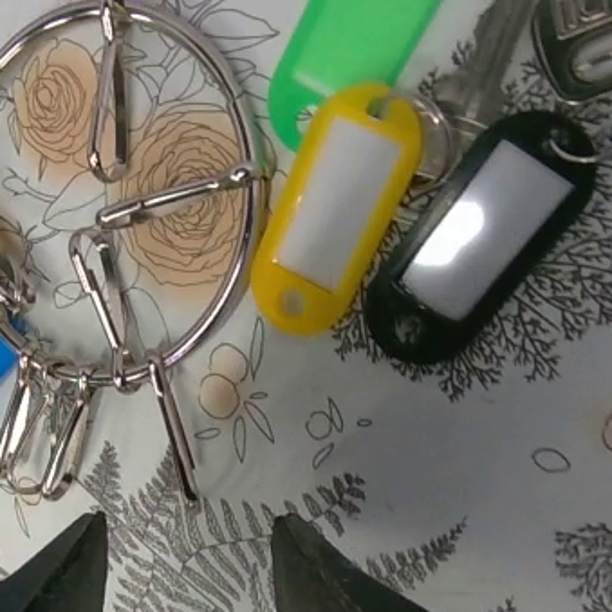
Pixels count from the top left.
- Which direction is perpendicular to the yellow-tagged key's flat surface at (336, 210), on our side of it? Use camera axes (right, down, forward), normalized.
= [-0.38, 0.15, -0.91]
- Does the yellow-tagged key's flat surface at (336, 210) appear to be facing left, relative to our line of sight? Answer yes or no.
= Yes.
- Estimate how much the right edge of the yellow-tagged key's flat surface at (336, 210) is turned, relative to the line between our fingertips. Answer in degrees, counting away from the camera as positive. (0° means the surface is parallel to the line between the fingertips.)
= -31
